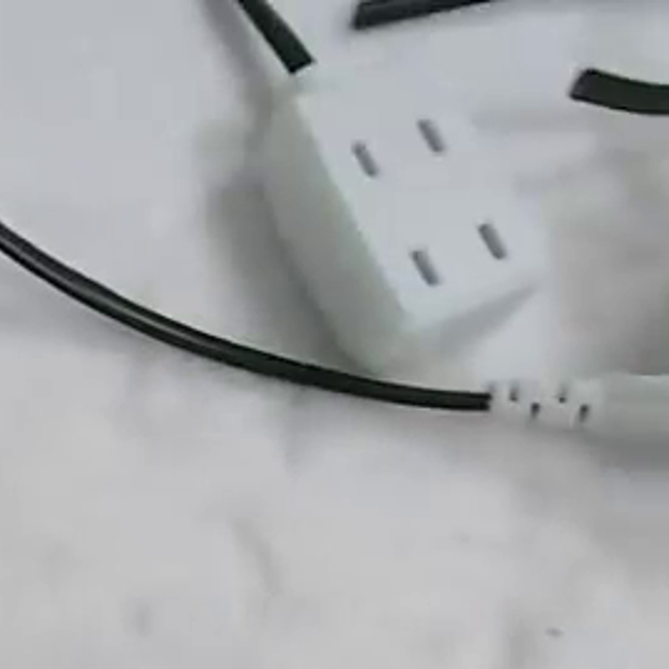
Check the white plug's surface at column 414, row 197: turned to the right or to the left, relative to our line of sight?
To the right.
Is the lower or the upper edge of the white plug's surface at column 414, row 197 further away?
The upper edge.
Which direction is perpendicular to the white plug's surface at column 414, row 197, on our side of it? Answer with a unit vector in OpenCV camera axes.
(0.32, -0.41, -0.85)
